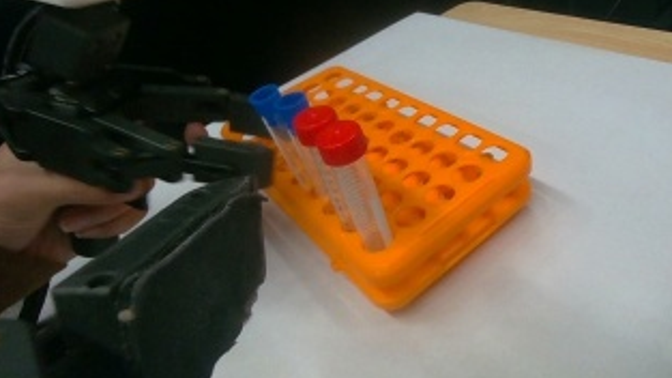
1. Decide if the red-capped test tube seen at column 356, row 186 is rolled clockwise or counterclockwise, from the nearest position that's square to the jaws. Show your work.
Ends: lower column 381, row 249; upper column 332, row 122
Axis, upper to lower (right, down, forward): (0.30, 0.70, 0.66)
Fingers: (0.20, -0.35, 0.91)
Result: counterclockwise
